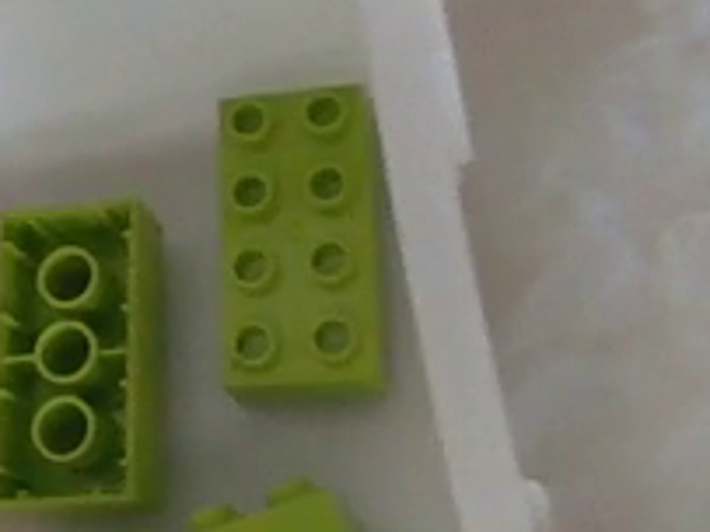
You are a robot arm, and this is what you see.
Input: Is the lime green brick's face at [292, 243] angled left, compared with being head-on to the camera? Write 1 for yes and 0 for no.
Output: 1
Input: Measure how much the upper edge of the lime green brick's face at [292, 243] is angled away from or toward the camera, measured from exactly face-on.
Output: Away by 19 deg.
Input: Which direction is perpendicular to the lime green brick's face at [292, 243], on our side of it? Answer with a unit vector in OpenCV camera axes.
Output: [-0.11, -0.30, -0.95]
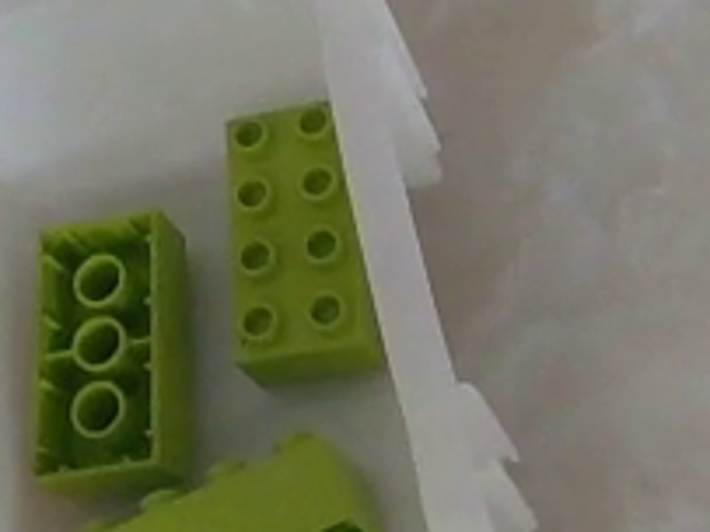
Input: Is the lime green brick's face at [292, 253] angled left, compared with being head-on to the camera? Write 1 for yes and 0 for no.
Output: 1
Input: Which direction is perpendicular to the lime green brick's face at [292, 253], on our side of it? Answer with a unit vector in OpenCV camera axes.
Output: [-0.26, -0.35, -0.90]
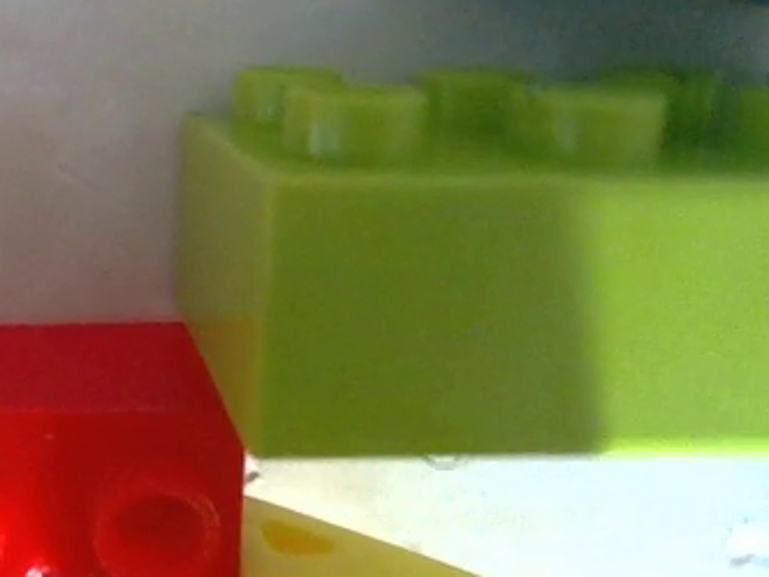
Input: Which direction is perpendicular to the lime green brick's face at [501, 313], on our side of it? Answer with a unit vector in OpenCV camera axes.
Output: [0.34, 0.30, -0.89]
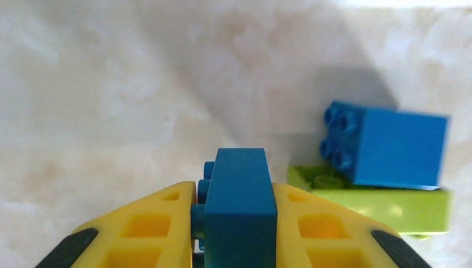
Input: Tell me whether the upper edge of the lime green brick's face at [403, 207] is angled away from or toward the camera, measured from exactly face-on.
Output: Toward.
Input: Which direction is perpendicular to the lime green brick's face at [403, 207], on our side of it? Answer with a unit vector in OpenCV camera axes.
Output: [0.10, 0.21, -0.97]
